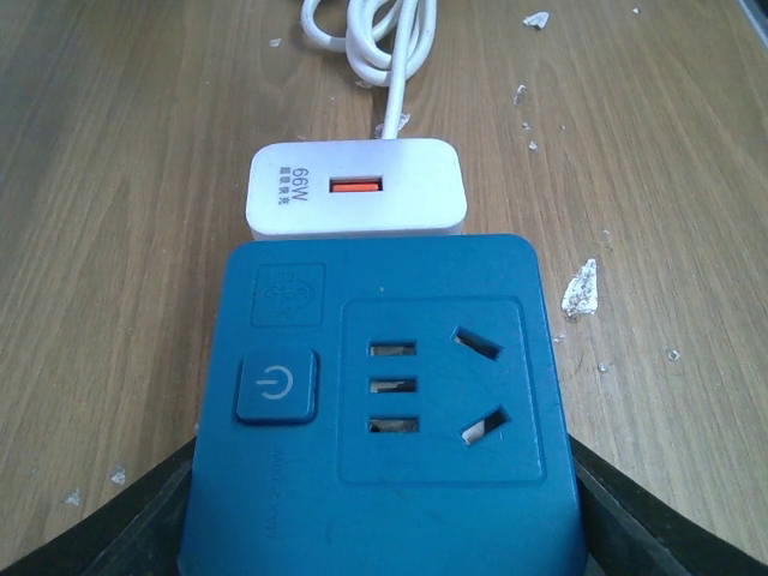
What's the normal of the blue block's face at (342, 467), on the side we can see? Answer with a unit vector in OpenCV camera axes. x=-0.04, y=-0.41, z=-0.91
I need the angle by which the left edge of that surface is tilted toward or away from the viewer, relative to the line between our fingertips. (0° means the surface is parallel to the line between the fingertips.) 2° away
